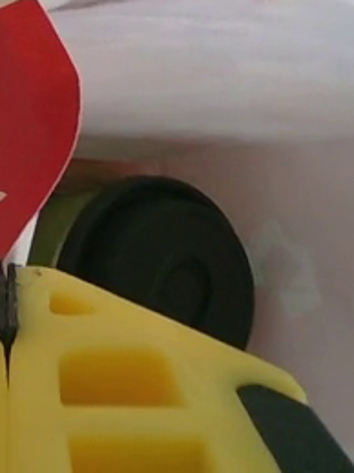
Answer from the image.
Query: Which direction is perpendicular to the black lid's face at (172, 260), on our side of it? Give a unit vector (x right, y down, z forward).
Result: (0.60, 0.12, -0.79)
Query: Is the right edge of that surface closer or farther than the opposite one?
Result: farther
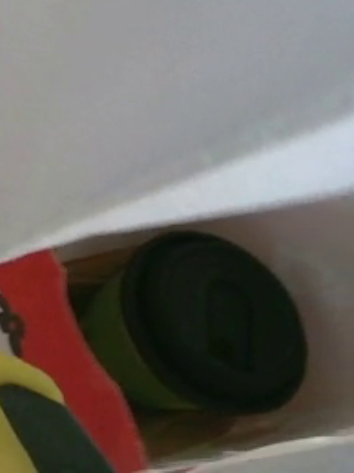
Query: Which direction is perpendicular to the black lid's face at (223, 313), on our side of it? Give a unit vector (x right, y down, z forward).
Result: (0.42, -0.36, -0.83)
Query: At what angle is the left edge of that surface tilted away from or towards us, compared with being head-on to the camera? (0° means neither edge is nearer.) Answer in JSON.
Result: {"direction": "towards", "degrees": 29}
